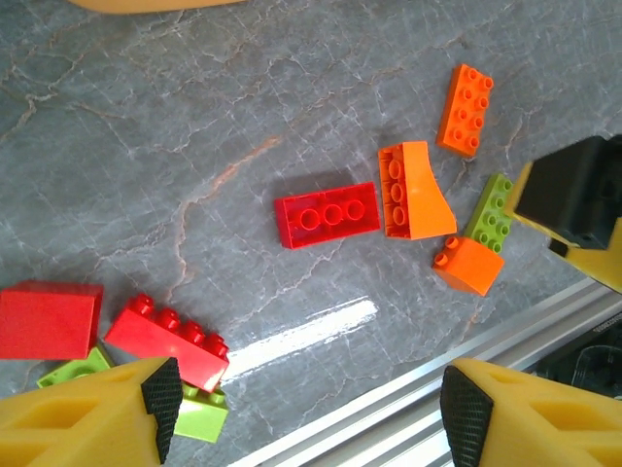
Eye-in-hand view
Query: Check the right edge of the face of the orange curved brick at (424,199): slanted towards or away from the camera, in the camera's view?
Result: Away
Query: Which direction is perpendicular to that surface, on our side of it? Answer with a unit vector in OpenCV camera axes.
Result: (0.34, 0.04, -0.94)
